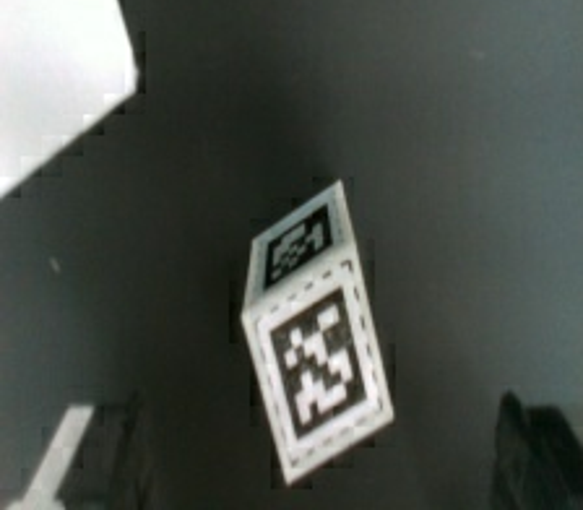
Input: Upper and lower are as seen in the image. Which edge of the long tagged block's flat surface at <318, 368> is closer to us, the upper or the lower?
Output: Upper.
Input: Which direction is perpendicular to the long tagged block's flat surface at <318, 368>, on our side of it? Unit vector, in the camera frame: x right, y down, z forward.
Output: (-0.01, 0.35, -0.94)
